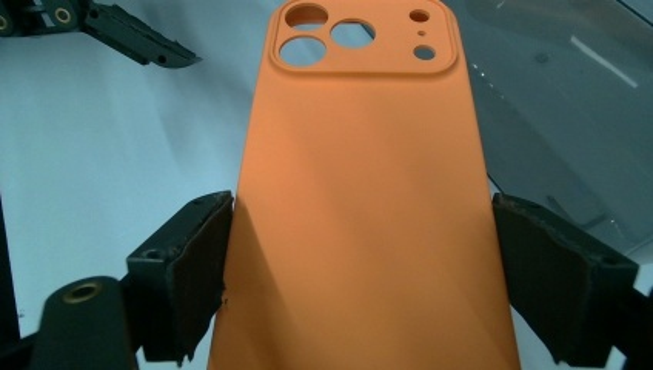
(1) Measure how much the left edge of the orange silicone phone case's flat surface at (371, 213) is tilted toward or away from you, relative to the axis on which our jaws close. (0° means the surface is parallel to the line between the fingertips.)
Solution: 3° away from me
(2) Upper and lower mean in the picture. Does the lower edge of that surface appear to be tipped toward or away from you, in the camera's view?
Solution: toward me
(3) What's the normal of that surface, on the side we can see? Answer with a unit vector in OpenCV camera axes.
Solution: [-0.05, -0.42, -0.91]
